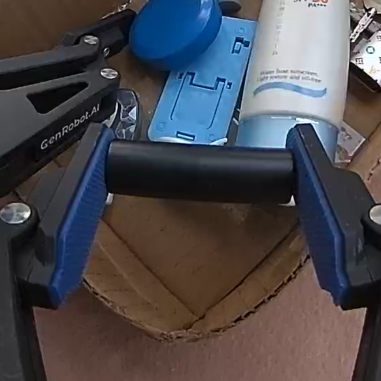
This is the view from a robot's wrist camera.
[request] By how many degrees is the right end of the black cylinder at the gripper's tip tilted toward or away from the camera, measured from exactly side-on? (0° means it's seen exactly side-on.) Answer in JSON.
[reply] {"direction": "away", "degrees": 2}
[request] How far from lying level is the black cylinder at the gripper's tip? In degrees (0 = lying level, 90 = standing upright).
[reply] 10 degrees
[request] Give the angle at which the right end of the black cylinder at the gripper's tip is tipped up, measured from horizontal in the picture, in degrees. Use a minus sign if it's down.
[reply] -5
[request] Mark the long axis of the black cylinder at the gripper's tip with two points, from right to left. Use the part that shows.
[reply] column 295, row 180 and column 105, row 164
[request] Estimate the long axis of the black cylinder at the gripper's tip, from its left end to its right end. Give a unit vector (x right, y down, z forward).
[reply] (1.00, 0.09, 0.01)
